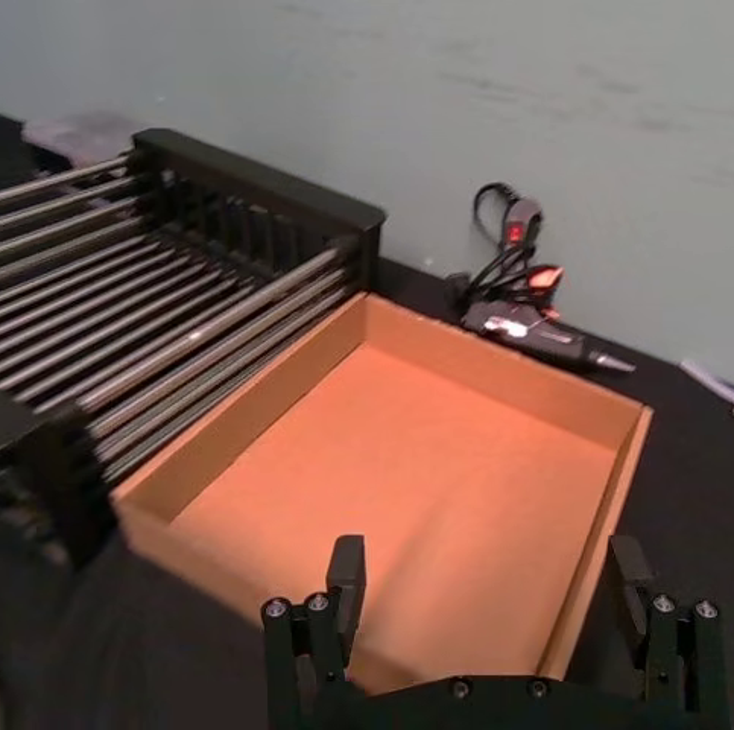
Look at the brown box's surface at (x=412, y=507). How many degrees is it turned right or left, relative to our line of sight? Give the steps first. Normal (right, down, forward): (0.03, -0.77, -0.63)
Result: Right by 5°.
